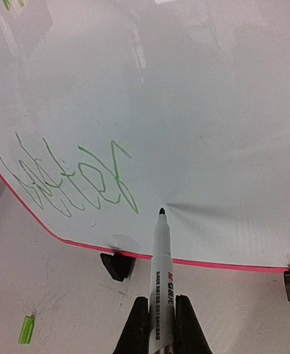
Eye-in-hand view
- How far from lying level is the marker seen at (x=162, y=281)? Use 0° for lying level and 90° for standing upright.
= 25 deg.
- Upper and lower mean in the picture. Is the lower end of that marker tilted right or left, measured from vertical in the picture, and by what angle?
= 0 deg.
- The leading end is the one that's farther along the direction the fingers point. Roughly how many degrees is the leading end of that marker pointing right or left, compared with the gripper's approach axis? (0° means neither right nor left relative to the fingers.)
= 0 deg.
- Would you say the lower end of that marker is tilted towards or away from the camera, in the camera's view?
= Towards.
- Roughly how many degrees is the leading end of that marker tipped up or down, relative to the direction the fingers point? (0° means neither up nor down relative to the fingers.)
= Down by 1 deg.
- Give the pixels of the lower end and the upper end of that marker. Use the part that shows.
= (x=162, y=353) and (x=163, y=208)
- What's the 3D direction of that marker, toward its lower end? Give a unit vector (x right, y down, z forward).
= (-0.07, 0.44, -0.90)
